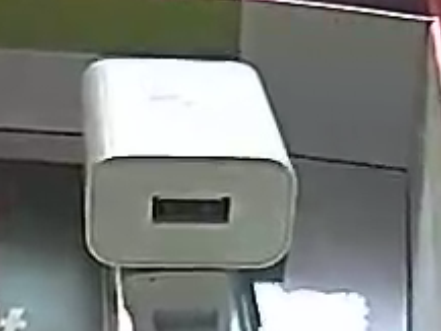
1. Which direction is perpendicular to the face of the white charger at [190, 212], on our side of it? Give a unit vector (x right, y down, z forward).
[0.13, 0.41, -0.90]
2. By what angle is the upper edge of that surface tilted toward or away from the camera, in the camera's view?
Toward by 26 deg
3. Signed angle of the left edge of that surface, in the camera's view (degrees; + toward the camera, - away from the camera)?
7
